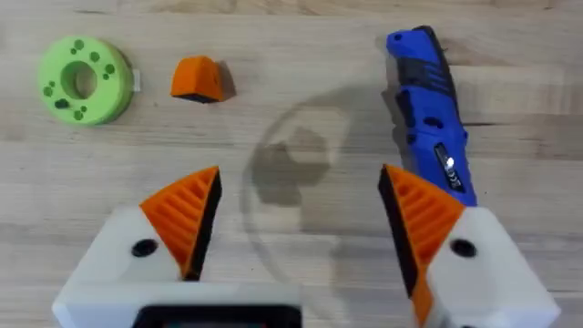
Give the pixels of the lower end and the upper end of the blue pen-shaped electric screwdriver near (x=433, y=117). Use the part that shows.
(x=457, y=208) and (x=409, y=26)
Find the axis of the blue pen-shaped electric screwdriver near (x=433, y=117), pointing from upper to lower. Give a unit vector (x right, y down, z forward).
(0.26, 0.97, 0.01)
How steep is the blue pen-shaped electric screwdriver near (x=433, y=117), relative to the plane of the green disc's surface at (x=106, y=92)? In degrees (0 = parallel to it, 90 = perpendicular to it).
4°
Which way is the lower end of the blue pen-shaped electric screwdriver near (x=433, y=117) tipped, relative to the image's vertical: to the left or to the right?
To the right
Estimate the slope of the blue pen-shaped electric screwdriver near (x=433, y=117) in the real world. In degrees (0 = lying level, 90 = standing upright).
4°
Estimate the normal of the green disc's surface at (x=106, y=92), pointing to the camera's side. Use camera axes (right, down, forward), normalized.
(-0.07, 0.11, -0.99)
